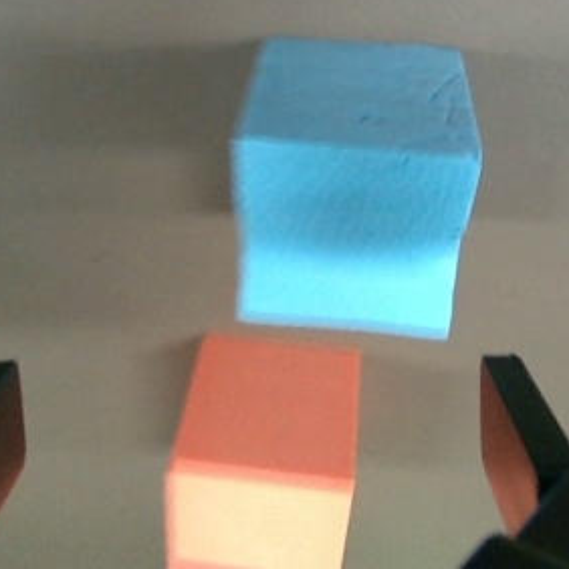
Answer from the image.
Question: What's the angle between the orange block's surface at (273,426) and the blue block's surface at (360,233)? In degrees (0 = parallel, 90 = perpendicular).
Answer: 86°.

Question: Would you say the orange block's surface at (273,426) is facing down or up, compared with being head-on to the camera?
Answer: Up.

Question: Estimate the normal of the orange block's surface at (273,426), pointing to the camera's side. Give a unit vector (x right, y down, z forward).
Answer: x=0.04, y=-0.74, z=-0.67

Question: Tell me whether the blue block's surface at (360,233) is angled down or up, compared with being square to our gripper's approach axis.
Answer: Down.

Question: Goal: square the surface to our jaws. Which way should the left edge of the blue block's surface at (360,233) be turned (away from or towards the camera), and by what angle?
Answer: Turn it 7° towards the camera.

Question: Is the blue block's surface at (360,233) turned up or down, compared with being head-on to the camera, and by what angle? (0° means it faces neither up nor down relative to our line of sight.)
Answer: 34° down.

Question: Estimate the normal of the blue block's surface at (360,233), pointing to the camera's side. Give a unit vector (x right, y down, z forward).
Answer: x=-0.12, y=0.61, z=-0.78

